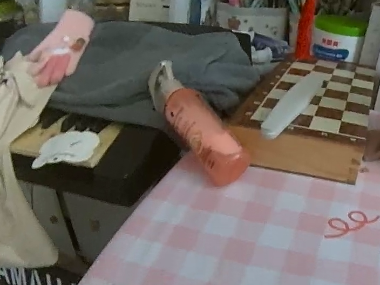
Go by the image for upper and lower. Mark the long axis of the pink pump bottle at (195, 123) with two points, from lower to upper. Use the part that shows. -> (240, 176) and (152, 70)
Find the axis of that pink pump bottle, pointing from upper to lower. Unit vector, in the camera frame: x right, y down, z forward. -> x=0.54, y=0.63, z=-0.57
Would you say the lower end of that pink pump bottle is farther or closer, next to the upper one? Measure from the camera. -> closer
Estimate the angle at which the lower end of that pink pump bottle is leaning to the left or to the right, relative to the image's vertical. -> right by 40°
